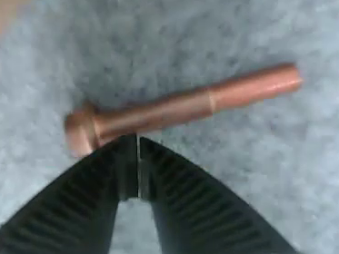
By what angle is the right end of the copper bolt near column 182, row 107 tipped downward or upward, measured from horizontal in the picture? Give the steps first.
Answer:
Ends: right column 301, row 76; left column 65, row 137
Result: up by 14°
